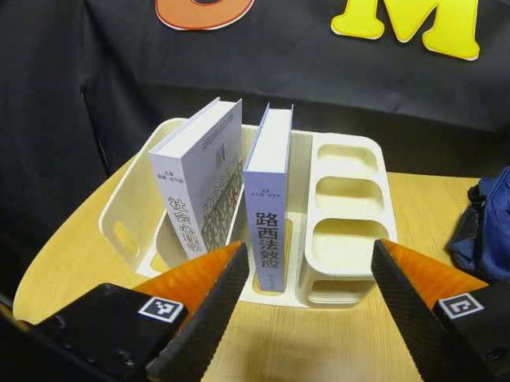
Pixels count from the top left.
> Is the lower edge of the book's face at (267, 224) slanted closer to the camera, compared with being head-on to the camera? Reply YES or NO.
NO
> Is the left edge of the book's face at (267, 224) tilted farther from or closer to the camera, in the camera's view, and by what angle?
7° farther from the camera
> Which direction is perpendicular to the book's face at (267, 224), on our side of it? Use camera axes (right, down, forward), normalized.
[-0.14, 0.64, -0.75]
